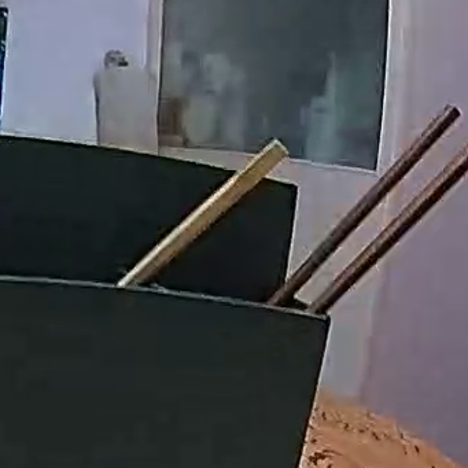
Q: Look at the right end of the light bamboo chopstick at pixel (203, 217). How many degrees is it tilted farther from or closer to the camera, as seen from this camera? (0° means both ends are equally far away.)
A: 4° farther
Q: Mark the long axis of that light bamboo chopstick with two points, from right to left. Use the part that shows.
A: (284, 145) and (123, 291)
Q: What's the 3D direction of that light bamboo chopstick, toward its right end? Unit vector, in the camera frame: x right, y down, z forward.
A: [0.73, -0.68, 0.09]
